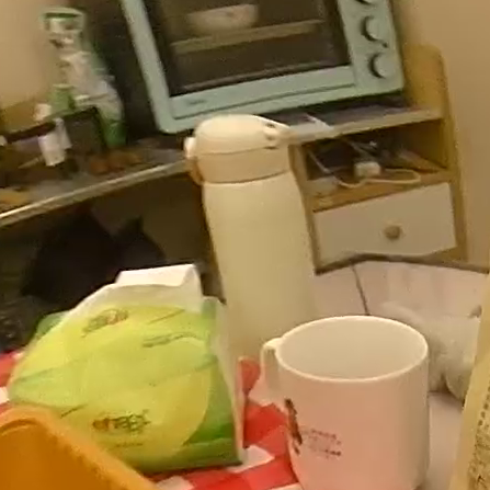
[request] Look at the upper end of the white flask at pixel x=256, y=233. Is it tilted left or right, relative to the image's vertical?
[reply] Left
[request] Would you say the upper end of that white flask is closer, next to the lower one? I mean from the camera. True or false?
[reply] True
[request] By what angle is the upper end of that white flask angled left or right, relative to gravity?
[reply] Right by 3 degrees
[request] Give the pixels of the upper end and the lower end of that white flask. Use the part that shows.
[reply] x=237, y=114 and x=272, y=354
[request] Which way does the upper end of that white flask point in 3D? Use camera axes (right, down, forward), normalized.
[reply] (-0.11, -0.97, -0.23)
